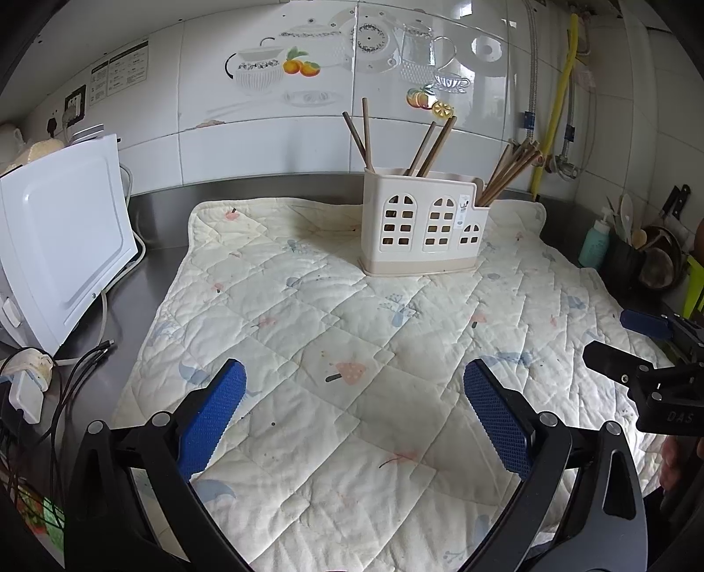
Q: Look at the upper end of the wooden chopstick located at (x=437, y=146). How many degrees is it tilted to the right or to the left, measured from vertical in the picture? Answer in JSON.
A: {"direction": "right", "degrees": 29}
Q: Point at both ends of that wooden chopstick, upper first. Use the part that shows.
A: (x=454, y=115) and (x=420, y=177)
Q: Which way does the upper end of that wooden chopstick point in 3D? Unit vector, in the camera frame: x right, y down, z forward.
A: [0.44, -0.80, -0.39]
